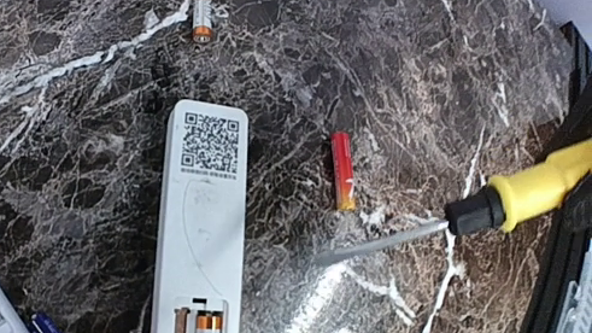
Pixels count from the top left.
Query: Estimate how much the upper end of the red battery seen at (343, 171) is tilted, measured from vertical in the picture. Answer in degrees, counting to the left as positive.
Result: 5
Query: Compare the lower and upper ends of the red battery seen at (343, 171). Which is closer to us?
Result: The lower end.
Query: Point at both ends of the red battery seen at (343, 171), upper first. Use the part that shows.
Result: (339, 132) and (346, 210)
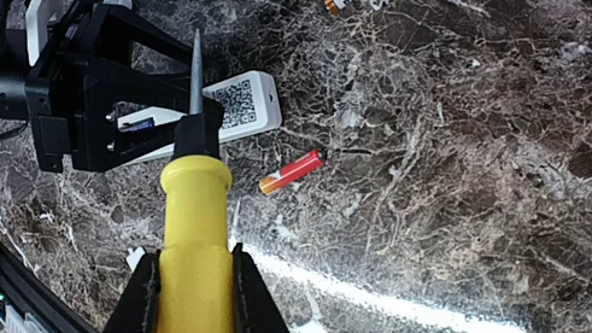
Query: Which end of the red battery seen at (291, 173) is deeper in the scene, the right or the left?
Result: The left end.
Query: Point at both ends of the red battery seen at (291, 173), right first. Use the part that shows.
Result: (322, 156) and (260, 188)
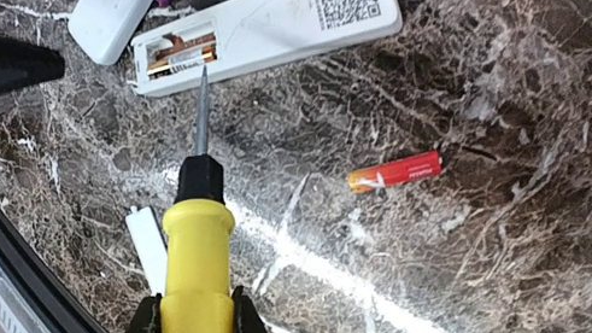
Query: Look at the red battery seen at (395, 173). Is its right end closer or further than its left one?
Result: Closer.
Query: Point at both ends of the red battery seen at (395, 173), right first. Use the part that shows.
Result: (441, 161) and (348, 183)
